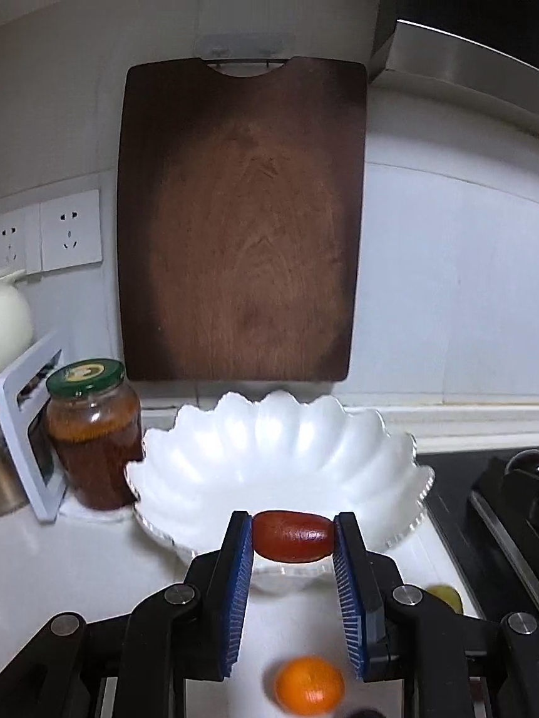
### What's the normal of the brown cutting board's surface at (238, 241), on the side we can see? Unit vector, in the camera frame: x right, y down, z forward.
[0.02, 0.31, -0.95]

